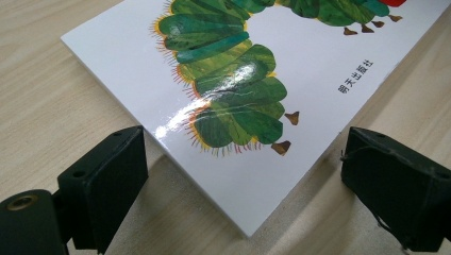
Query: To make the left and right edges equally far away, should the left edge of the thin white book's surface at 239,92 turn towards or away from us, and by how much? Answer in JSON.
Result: {"turn": "away", "degrees": 5}
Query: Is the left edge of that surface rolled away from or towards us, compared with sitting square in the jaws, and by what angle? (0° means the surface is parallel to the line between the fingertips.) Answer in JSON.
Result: {"direction": "towards", "degrees": 1}
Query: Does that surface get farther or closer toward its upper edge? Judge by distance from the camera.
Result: farther
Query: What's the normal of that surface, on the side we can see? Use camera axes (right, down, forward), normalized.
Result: [0.03, -0.41, -0.91]
